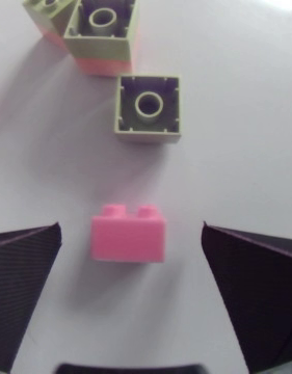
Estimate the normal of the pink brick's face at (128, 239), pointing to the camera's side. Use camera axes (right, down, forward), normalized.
x=0.00, y=-0.01, z=-1.00

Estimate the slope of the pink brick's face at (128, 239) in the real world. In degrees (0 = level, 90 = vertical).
1°.

